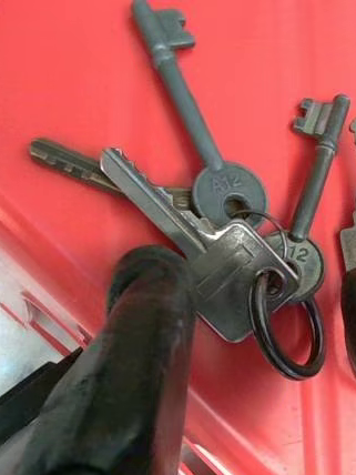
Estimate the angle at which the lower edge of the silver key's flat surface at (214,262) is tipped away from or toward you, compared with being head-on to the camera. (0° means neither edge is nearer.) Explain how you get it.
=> Normal (right, down, forward): (0.16, -0.13, -0.98)
Result: 4° toward me
